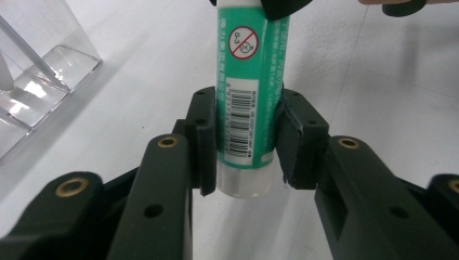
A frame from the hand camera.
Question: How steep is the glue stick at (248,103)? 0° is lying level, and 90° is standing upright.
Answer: 47 deg

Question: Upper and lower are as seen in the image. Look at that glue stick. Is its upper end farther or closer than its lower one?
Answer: closer

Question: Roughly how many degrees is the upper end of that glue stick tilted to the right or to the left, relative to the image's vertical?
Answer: 3 deg to the right

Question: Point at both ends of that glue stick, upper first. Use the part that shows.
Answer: (253,0) and (243,197)

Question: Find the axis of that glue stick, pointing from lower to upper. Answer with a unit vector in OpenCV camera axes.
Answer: x=0.03, y=-0.96, z=-0.29

